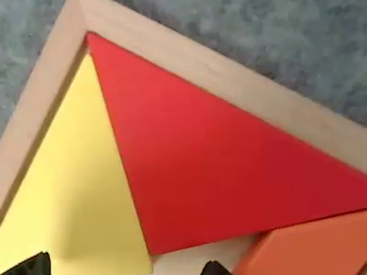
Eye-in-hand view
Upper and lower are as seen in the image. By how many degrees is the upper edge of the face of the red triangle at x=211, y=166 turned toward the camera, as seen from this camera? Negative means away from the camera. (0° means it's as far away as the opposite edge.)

4

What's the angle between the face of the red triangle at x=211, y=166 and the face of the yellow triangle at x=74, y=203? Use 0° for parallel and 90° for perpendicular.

0°

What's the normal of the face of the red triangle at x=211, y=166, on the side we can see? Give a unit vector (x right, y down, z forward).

(-0.02, 0.01, -1.00)

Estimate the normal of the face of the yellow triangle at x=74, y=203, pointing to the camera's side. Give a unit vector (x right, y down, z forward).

(-0.01, 0.01, -1.00)

